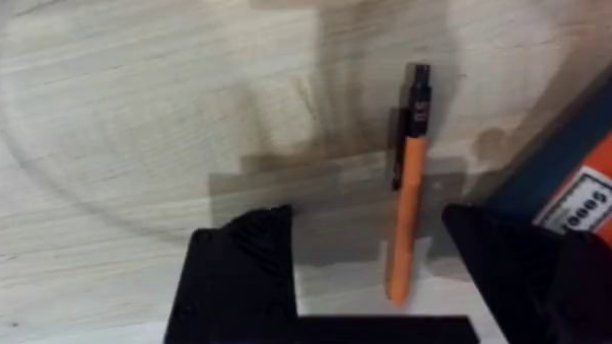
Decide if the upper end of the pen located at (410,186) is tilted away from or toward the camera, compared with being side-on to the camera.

toward

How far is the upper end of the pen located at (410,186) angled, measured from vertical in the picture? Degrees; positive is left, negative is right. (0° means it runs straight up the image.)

-6

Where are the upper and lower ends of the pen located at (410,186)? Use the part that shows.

(423,64) and (397,305)

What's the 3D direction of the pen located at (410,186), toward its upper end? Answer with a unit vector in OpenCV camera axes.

x=-0.04, y=-0.90, z=-0.43

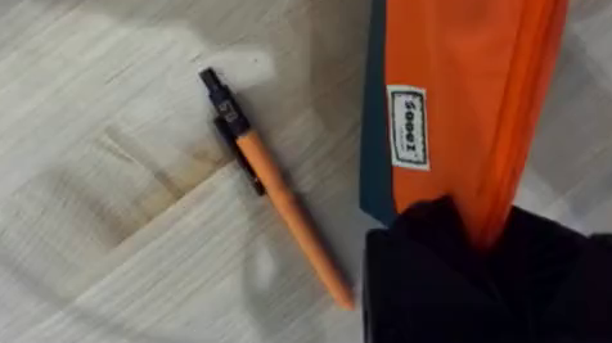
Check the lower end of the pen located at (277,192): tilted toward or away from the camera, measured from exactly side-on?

away

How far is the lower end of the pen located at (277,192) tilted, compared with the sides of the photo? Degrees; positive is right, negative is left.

32

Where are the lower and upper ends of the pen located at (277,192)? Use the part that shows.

(351,308) and (201,72)

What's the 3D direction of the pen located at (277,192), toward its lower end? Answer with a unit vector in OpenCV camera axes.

x=0.49, y=0.83, z=0.28

